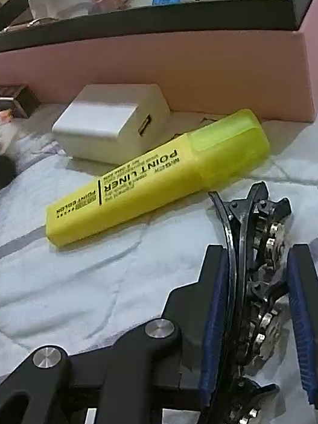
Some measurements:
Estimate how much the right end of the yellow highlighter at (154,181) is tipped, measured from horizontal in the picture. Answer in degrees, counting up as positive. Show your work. Ends: right (265,131); left (44,232)
Result: 25
